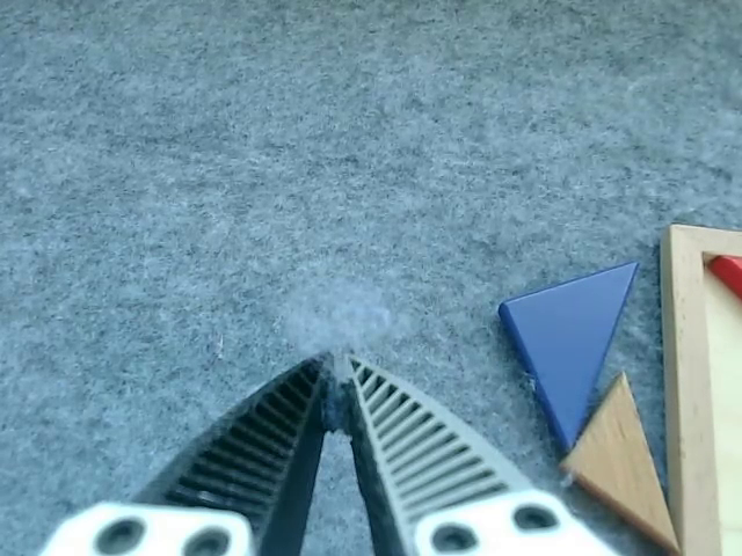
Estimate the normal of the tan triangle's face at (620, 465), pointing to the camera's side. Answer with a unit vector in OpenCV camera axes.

(-0.05, -0.42, -0.91)

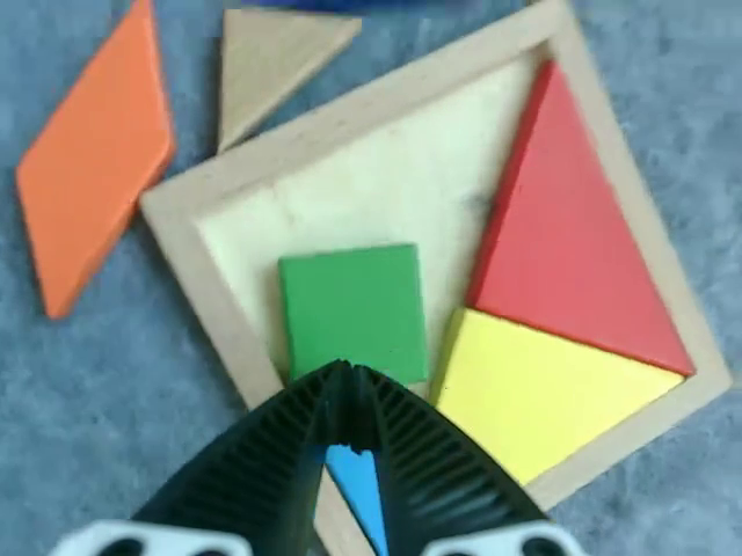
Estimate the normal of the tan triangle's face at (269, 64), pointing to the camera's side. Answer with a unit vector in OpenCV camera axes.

(0.17, 0.01, -0.99)

